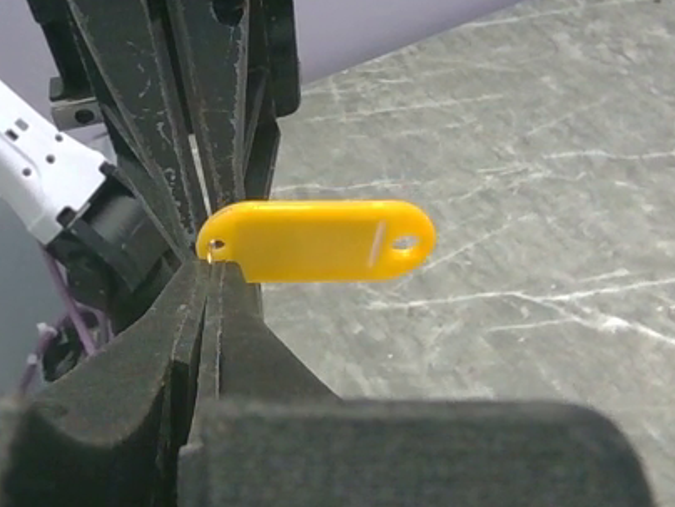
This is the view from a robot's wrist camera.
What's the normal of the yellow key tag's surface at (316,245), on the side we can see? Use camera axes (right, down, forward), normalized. x=0.21, y=0.60, z=-0.77
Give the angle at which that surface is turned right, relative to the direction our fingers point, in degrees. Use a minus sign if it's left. 6
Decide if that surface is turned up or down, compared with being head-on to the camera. down
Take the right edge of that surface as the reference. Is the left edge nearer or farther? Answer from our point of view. nearer
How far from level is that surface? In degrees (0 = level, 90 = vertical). 82°
